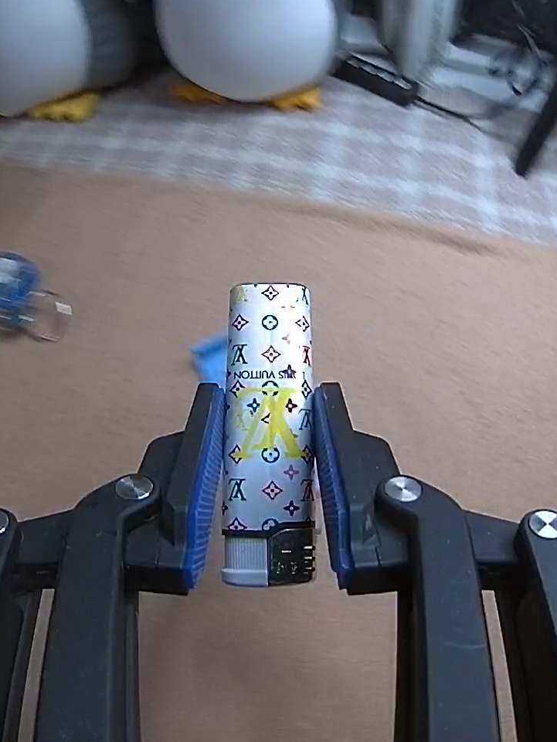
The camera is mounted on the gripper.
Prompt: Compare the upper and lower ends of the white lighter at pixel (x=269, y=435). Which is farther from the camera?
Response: Upper.

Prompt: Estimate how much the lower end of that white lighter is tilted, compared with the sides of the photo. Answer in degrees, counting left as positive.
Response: 1

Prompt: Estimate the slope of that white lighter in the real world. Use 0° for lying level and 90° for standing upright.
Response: 1 degree.

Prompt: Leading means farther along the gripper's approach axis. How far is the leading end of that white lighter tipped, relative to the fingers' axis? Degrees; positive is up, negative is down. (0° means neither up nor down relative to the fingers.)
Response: 41

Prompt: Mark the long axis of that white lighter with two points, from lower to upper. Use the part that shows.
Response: (x=266, y=586) and (x=271, y=282)

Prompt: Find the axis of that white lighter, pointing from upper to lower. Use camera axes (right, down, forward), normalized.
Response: x=-0.01, y=0.92, z=-0.38

